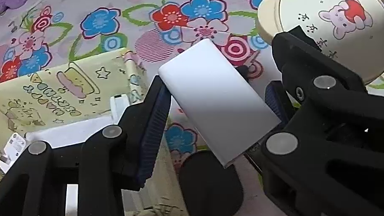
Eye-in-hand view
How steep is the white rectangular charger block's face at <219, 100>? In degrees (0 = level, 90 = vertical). 14°.
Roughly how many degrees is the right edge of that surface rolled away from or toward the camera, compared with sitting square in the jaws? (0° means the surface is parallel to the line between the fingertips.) Toward by 4°.
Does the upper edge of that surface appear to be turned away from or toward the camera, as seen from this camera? Away.
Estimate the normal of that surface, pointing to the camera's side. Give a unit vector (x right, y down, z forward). (-0.13, -0.25, -0.96)
